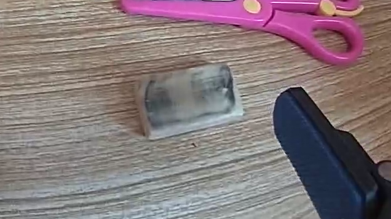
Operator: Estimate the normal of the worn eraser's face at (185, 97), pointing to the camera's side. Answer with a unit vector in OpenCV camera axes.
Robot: (0.25, -0.33, -0.91)
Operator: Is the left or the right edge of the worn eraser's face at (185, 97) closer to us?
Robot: left
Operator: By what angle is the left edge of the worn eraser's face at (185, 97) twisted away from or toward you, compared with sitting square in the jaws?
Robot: 4 degrees toward
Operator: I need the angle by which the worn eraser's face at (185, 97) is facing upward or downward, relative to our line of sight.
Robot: 22 degrees up
